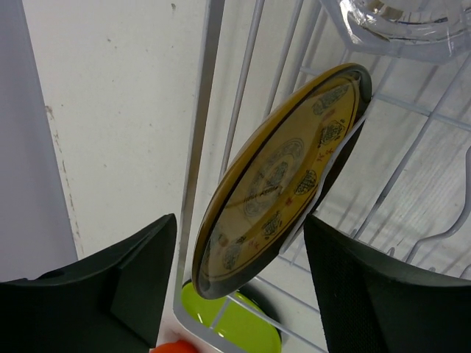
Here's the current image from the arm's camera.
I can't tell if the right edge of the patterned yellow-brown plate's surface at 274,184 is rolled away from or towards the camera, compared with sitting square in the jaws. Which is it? Away
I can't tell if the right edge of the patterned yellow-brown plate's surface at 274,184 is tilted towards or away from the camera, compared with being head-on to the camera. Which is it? Away
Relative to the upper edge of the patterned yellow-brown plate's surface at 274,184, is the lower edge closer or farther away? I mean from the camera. Farther away
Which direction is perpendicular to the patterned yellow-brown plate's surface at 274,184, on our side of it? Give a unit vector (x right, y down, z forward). (0.71, 0.53, -0.46)
